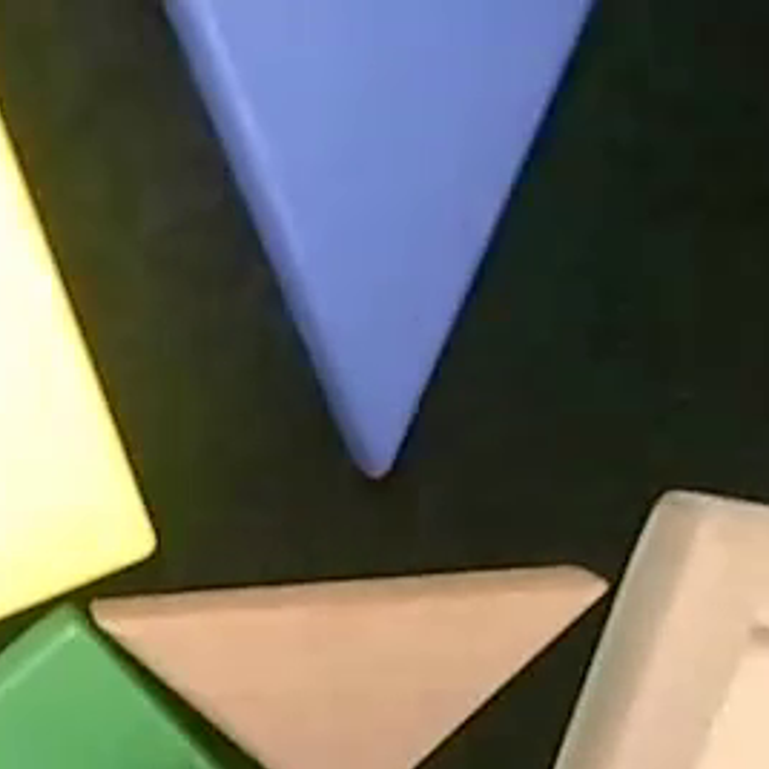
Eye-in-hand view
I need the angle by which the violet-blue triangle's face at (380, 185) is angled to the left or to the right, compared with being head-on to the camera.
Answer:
15° right
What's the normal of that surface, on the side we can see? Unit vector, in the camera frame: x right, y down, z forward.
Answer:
x=0.26, y=0.17, z=-0.95
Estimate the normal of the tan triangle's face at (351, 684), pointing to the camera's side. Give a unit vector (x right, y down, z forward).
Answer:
x=0.39, y=0.14, z=-0.91
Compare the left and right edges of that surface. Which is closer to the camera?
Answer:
left
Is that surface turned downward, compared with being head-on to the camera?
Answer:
yes
